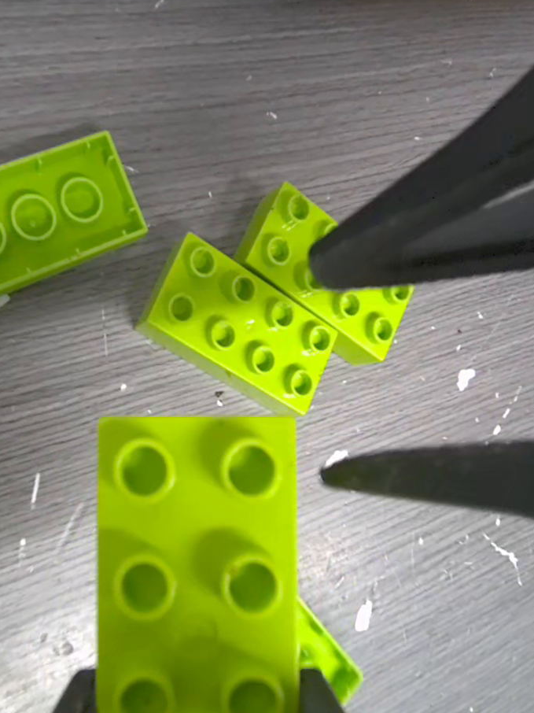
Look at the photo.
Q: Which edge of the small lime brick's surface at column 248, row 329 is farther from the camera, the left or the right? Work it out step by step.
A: Normal (right, down, forward): [0.45, -0.07, -0.89]
Result: right
